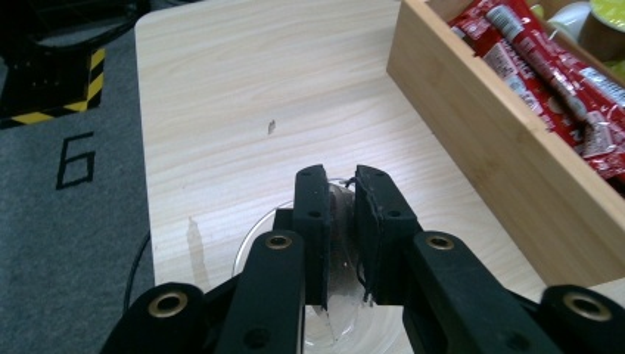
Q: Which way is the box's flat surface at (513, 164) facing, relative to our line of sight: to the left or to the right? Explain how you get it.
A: Normal (right, down, forward): x=-0.93, y=0.32, z=-0.18
Result: To the left.
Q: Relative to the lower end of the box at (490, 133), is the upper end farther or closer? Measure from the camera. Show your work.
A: Ends: upper (390, 15); lower (615, 279)
Axis, lower to upper (right, down, forward): x=-0.36, y=-0.80, z=0.48
Result: Farther.
